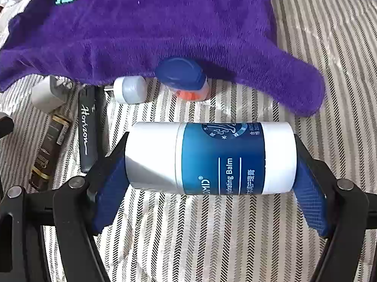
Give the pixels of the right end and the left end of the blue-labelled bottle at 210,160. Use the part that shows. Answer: 296,157 and 125,154
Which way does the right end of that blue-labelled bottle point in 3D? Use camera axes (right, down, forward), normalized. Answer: x=0.98, y=0.03, z=-0.17
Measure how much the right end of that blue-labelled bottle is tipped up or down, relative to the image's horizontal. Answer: Down by 1 degree.
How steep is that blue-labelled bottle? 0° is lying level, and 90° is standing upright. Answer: 5 degrees.
